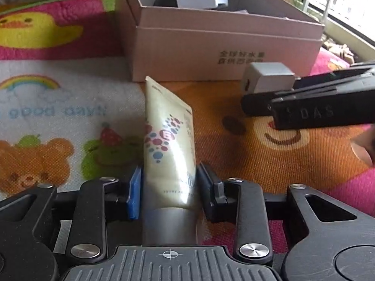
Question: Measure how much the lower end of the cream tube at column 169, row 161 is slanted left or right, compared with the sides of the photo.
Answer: 0 degrees

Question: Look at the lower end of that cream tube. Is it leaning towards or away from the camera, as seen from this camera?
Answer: towards the camera

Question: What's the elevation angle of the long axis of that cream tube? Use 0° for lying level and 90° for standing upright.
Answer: 6 degrees

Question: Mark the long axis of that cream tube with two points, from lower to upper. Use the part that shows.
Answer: column 170, row 246 and column 169, row 76

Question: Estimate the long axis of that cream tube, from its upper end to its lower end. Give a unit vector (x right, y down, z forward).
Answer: (0.05, 0.76, -0.65)

